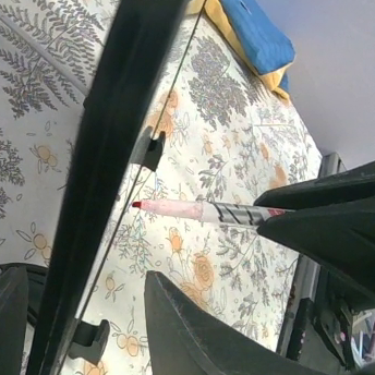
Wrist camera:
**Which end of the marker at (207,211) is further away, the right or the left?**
the right end

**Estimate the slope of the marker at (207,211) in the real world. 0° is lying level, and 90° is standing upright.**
44 degrees

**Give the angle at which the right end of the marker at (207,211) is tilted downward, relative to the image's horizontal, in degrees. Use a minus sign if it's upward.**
5

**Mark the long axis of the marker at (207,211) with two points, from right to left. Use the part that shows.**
(287,219) and (132,204)

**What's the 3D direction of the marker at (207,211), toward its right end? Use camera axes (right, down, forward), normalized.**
x=0.99, y=0.10, z=0.11

